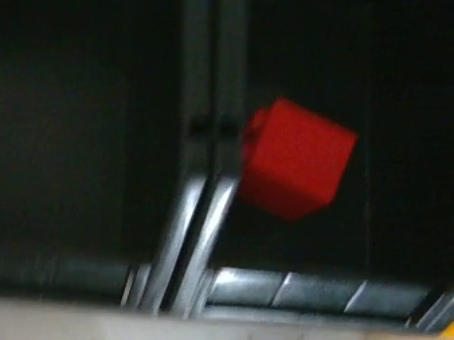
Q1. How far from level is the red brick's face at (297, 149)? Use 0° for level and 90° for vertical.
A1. 0 degrees

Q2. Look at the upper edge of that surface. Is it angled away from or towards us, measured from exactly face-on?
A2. away

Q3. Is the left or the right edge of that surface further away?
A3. right

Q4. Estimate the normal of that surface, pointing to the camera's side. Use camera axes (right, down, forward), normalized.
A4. (0.39, -0.35, -0.85)

